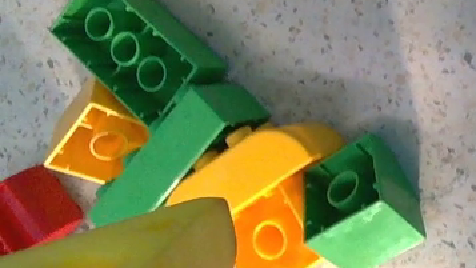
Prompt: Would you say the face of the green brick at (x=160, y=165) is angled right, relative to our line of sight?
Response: no

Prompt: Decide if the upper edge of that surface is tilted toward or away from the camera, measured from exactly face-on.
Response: toward

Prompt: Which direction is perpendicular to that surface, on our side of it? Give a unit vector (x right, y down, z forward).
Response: [-0.53, 0.09, -0.84]

